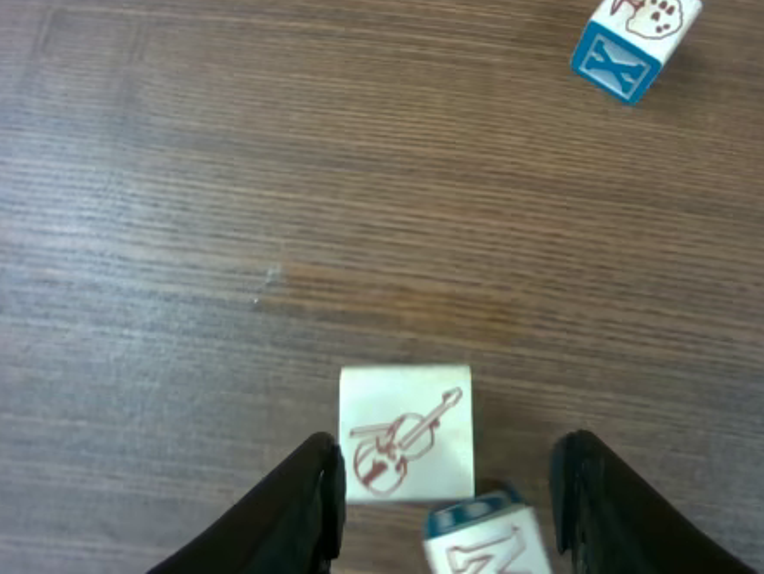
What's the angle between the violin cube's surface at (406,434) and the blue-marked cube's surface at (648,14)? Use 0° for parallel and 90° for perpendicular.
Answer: 2 degrees
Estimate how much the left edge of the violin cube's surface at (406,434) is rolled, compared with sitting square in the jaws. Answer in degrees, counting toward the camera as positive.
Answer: 2
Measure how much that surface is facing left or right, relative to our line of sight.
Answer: 3 degrees left
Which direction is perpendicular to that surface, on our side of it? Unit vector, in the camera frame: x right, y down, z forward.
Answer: [-0.09, -0.19, -0.98]
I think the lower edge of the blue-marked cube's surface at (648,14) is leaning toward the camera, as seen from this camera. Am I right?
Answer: yes
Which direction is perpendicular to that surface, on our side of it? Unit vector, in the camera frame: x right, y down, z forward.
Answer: [-0.06, -0.16, -0.99]
